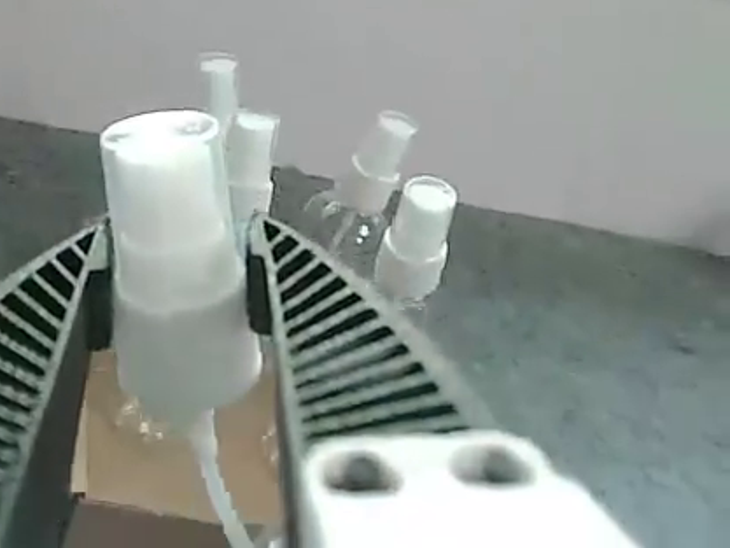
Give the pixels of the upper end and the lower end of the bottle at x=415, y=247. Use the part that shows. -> x=434, y=177 and x=397, y=318
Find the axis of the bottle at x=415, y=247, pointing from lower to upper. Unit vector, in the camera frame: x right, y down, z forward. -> x=0.18, y=-0.74, z=-0.65
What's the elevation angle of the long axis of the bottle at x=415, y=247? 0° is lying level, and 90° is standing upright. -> 76°
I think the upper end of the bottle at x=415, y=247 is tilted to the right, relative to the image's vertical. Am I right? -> yes
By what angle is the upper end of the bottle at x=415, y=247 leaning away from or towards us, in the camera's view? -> towards by 38°
